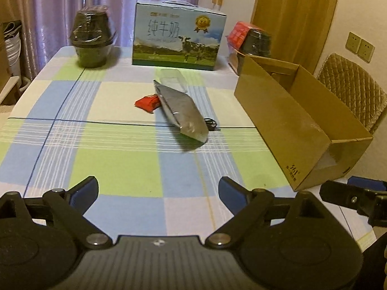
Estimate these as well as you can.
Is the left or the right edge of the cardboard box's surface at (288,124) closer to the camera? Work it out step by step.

Normal (right, down, forward): [-0.95, 0.05, -0.29]
Result: Right

